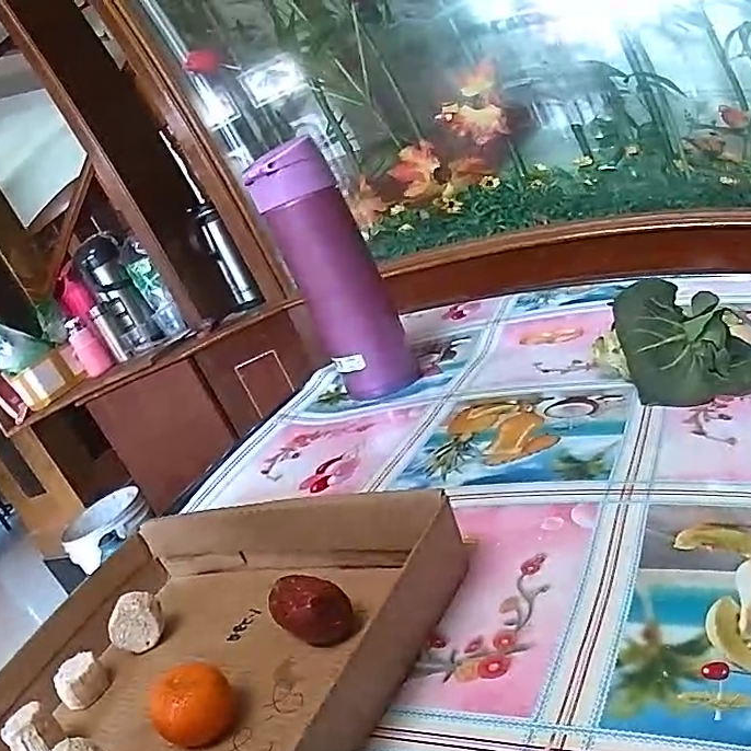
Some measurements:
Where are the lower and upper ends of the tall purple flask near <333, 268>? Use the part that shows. <390, 393> and <270, 149>
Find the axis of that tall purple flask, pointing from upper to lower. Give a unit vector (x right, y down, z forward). x=0.37, y=0.89, z=0.26
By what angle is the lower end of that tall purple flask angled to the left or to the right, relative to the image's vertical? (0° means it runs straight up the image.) right by 26°
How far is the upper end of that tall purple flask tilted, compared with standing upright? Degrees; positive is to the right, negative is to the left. -1
